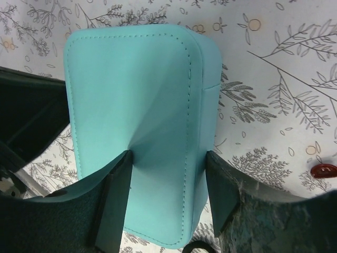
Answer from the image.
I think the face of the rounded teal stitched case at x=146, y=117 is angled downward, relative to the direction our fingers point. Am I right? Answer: No
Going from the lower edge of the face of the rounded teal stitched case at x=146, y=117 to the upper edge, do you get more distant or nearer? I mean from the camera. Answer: Nearer
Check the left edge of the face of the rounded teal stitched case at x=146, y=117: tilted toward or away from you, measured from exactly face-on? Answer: Away
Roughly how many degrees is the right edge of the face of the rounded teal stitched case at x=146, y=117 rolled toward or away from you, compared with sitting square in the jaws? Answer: 23 deg toward
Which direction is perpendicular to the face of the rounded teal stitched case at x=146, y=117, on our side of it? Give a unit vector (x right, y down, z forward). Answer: x=-0.40, y=0.24, z=-0.88
